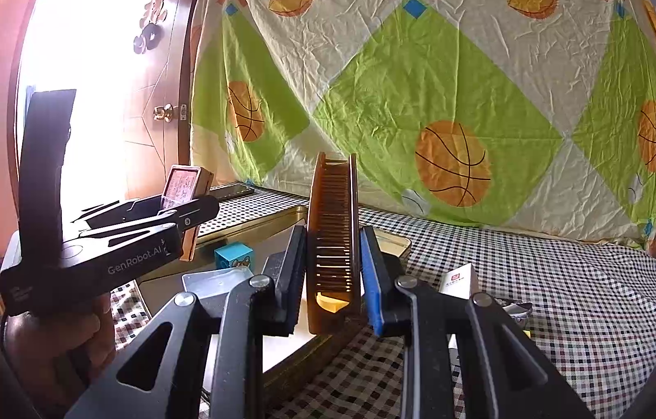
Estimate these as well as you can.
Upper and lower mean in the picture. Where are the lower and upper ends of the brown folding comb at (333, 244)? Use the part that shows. (332, 335) and (334, 153)
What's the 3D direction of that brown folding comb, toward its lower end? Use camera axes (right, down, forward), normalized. (-0.02, 0.87, -0.49)
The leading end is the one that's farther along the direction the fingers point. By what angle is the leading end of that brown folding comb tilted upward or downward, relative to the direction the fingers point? 36 degrees up
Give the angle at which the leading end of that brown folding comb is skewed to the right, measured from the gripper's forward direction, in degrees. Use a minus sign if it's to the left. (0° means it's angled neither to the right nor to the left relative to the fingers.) 1
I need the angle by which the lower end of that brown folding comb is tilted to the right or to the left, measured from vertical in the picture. 1 degree left
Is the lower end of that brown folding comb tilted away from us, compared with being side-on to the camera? Nope
